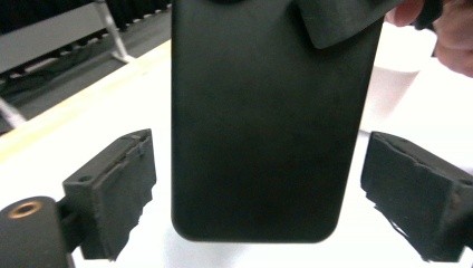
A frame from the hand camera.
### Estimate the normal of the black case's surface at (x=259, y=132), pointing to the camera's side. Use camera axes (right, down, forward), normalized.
(0.02, 0.28, -0.96)

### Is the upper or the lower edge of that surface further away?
The lower edge.

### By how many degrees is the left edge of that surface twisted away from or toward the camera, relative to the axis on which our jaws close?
Toward the camera by 1 degree.

